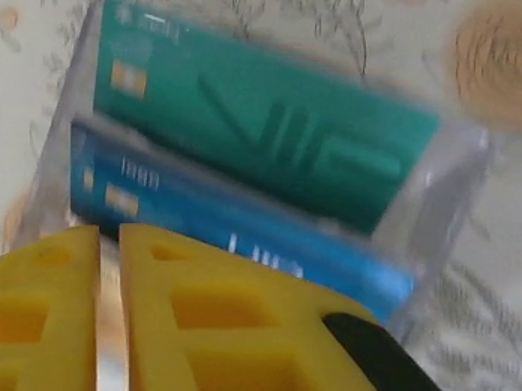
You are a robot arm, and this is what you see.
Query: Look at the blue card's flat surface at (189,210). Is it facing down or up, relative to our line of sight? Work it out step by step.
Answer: Normal (right, down, forward): [-0.32, 0.70, -0.64]
Result: down
